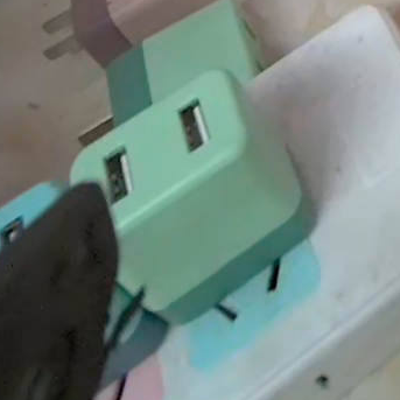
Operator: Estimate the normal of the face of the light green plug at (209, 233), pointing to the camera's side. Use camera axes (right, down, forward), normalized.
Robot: [0.26, 0.77, -0.58]
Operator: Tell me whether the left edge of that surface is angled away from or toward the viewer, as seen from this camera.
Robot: Toward the viewer
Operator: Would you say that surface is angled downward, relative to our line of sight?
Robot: Yep
